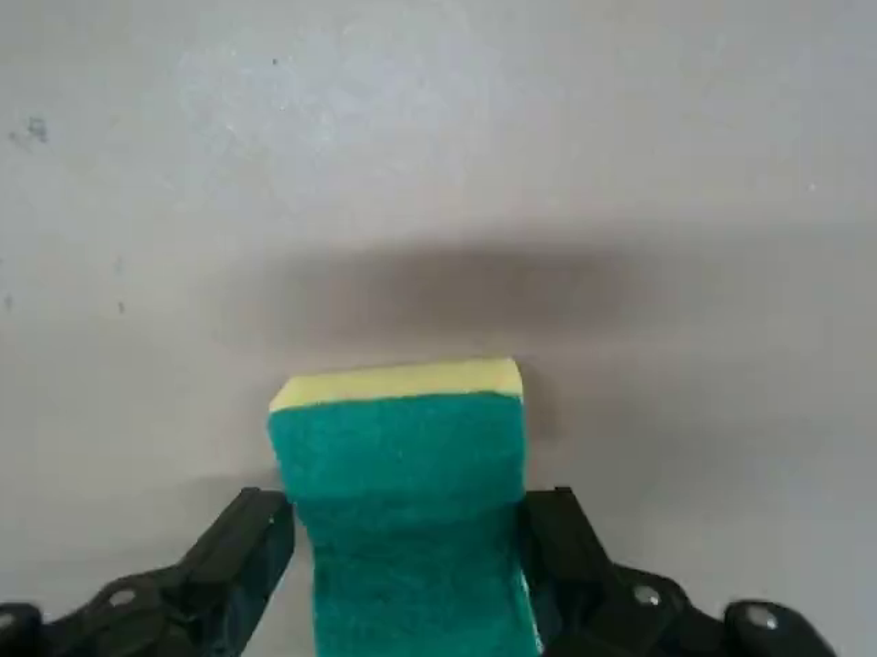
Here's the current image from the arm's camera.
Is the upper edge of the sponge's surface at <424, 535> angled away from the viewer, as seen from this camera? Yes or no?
no
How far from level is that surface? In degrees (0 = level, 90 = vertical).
0 deg
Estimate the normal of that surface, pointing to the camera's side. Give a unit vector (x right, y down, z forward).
x=-0.02, y=0.24, z=-0.97
